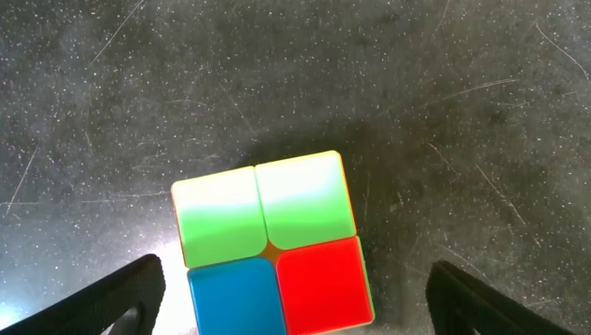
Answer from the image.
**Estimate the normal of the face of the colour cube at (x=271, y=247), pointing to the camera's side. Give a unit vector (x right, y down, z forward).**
[0.00, -0.08, -1.00]

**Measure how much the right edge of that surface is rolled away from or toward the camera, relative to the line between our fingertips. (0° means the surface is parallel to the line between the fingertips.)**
0 degrees.

